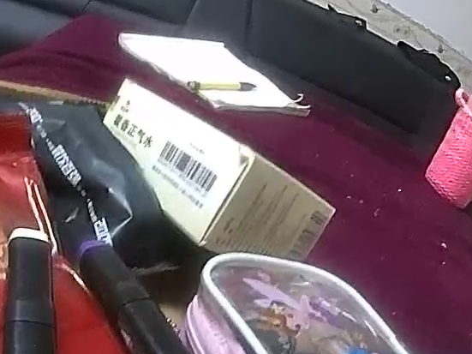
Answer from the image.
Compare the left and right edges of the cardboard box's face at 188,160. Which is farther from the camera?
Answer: The left edge.
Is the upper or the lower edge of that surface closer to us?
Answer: The lower edge.
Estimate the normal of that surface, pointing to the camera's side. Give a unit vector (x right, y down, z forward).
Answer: (-0.58, -0.32, -0.74)
